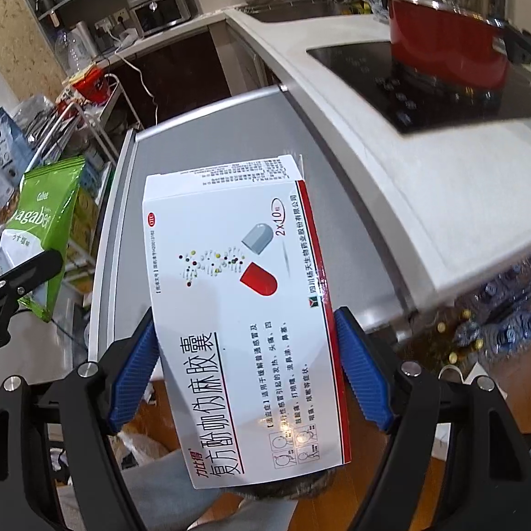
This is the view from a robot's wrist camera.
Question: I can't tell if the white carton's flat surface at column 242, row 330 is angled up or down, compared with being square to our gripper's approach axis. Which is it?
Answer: Up.

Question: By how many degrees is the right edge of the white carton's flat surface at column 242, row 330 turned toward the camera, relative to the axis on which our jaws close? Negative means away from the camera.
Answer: -3

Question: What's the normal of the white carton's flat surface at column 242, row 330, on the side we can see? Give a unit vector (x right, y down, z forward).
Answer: x=0.10, y=-0.15, z=-0.98

